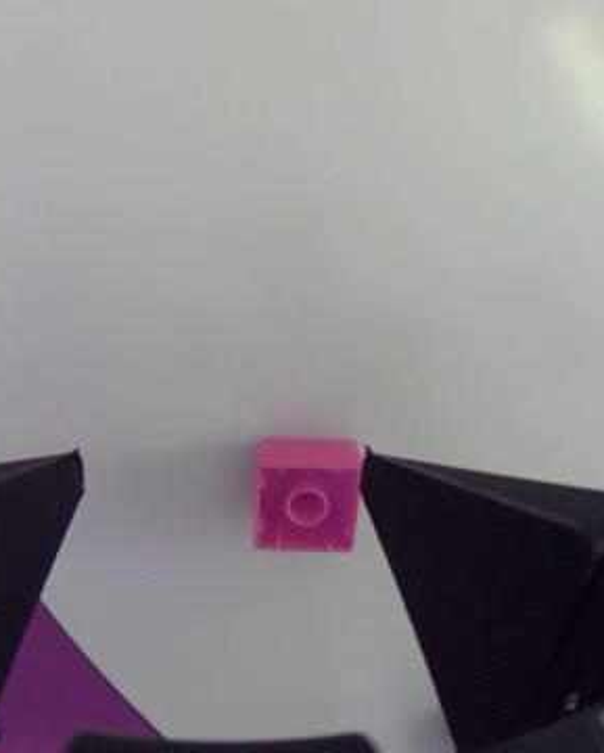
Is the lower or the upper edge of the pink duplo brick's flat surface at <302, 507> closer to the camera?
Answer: the upper edge
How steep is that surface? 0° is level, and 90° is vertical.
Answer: 2 degrees
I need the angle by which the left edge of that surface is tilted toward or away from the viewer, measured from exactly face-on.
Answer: 0 degrees
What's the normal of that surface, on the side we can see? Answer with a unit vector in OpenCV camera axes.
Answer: (0.01, 0.29, -0.96)
